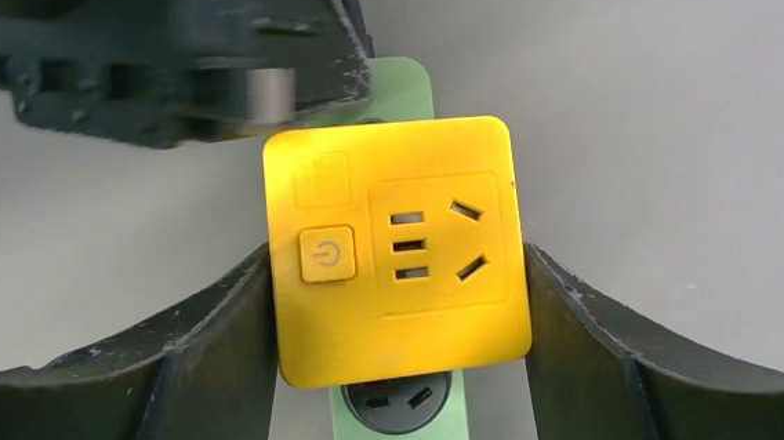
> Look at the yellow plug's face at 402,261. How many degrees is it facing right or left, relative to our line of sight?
4° right
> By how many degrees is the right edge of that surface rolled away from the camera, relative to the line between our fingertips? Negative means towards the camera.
5
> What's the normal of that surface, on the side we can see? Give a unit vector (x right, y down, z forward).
x=0.05, y=-0.02, z=-1.00
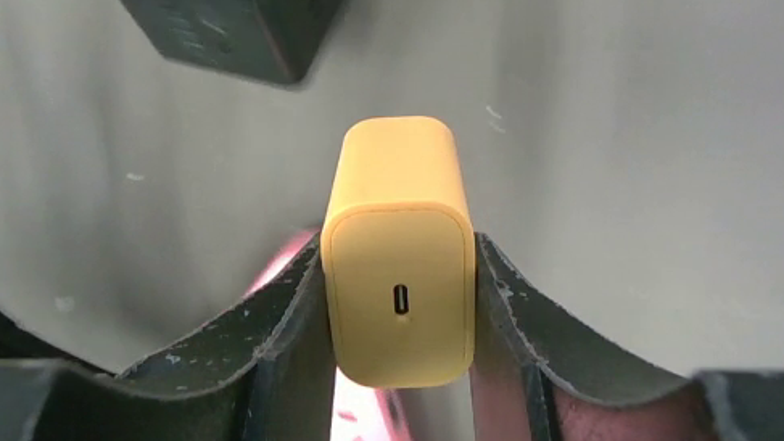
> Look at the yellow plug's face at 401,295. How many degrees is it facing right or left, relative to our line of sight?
2° right
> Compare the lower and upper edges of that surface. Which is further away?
the lower edge
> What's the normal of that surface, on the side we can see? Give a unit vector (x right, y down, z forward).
x=0.01, y=0.48, z=-0.88
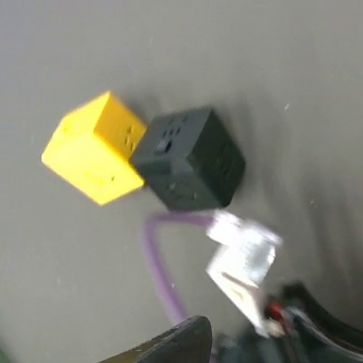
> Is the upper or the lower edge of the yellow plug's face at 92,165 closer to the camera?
the upper edge
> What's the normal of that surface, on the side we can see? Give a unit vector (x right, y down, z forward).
x=-0.21, y=0.66, z=-0.72
